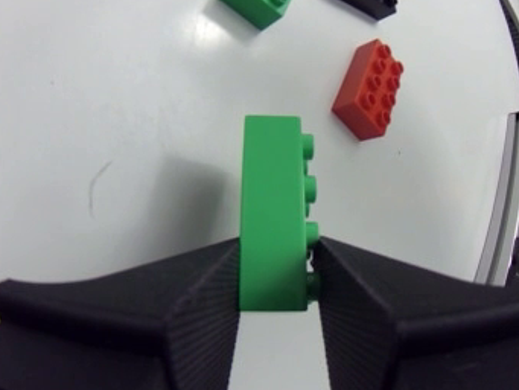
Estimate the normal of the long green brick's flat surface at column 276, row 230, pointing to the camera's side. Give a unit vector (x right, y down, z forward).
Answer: [-0.02, -0.21, -0.98]
